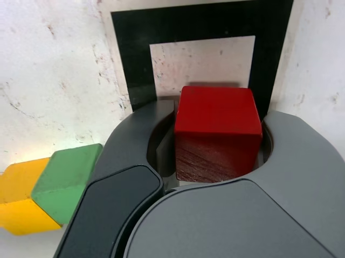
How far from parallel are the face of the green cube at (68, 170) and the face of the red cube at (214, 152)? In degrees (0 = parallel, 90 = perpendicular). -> 80°
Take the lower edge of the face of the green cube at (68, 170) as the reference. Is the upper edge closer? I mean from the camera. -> Nope
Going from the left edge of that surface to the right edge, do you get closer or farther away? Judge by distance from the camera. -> Closer
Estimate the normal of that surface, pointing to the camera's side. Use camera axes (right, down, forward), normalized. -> x=-0.19, y=-0.71, z=-0.67
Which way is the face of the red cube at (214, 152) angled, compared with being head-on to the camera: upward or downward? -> Downward
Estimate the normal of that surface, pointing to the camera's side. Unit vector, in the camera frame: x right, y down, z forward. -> x=-0.14, y=0.56, z=-0.82
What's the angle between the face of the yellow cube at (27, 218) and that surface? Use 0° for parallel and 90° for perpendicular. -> 12°
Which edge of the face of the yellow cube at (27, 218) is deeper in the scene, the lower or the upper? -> The lower edge
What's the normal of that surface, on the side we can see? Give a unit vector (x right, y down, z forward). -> x=0.06, y=0.60, z=-0.80
